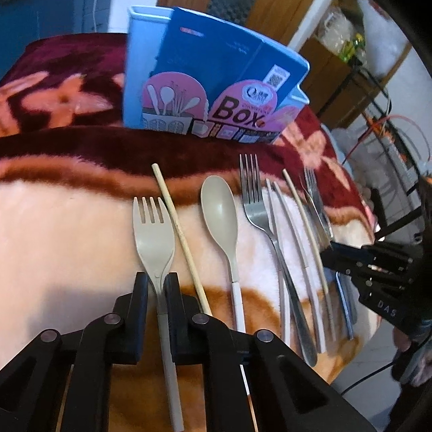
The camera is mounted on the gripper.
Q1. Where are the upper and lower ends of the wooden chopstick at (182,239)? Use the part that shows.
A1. (154,163) and (208,316)

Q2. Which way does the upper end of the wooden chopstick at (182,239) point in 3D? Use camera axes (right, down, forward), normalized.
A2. (-0.37, -0.90, 0.23)

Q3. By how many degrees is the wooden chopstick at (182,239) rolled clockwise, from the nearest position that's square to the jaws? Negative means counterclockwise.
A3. -21

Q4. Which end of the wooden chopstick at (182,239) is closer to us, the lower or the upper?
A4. The lower end.

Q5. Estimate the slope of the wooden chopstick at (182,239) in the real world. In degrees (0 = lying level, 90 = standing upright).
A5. 1 deg.

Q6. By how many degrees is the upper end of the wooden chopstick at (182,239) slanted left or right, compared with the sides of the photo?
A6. Left by 19 deg.

